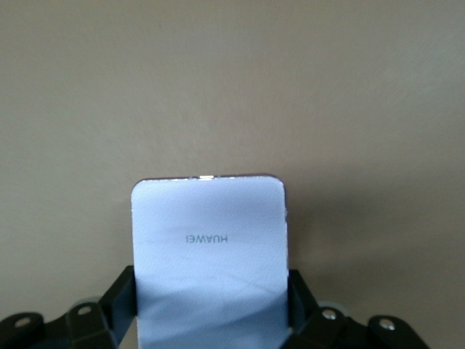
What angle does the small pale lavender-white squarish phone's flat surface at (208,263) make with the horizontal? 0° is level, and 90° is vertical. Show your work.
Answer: Normal (right, down, forward): x=-0.06, y=-0.04, z=-1.00
Up: x=-0.02, y=-0.02, z=-1.00
Result: 2 degrees.
